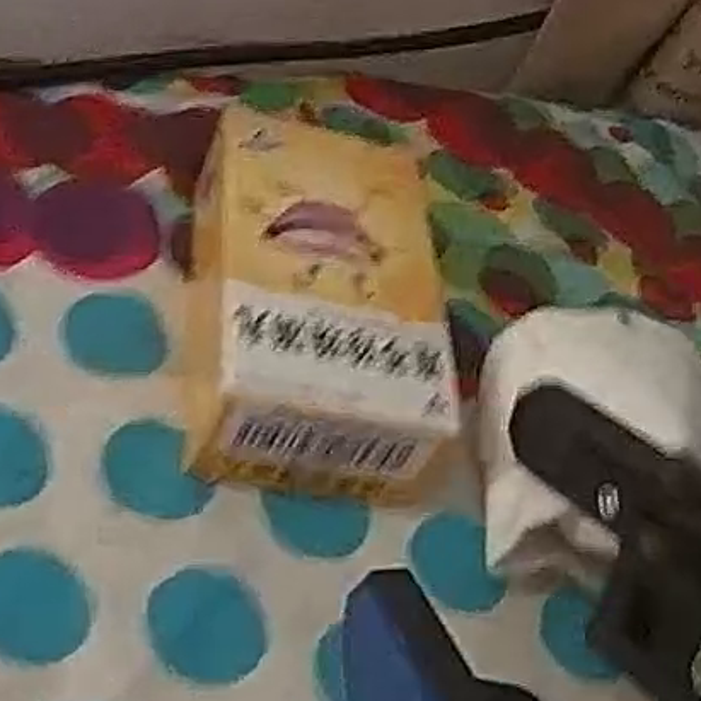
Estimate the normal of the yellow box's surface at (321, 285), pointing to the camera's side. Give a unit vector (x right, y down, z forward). (0.37, -0.59, -0.72)
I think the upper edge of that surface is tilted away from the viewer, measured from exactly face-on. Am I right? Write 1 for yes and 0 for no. 1
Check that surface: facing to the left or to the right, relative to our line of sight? Right
